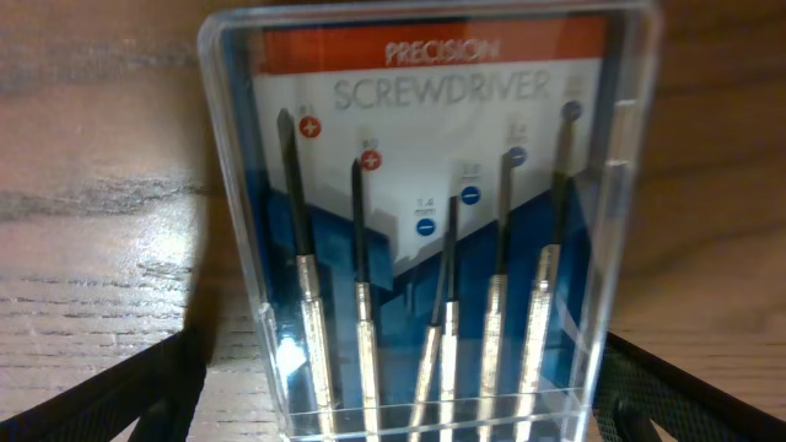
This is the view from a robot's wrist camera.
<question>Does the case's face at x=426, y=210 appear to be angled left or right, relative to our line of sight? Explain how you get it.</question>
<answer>Normal (right, down, forward): x=0.08, y=0.31, z=-0.95
Result: right</answer>
